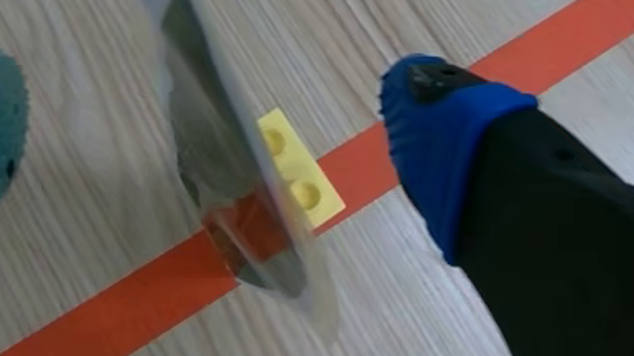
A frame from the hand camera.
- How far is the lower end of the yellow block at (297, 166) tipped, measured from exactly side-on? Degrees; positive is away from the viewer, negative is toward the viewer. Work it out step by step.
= Ends: lower (330, 218); upper (266, 114)
Axis, upper to lower (right, down, forward): x=0.53, y=0.84, z=-0.10
Result: -7
